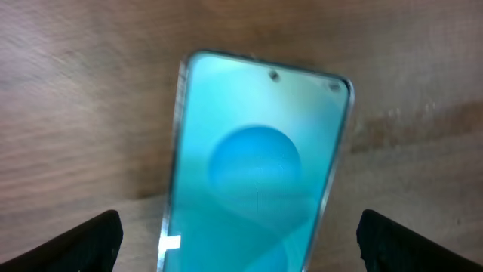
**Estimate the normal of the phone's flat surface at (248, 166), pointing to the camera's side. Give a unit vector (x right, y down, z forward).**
[0.13, 0.19, -0.97]

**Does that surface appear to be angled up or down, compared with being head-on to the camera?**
down

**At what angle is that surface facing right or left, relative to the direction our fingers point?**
right by 8 degrees

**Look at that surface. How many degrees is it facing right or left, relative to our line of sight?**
right by 9 degrees

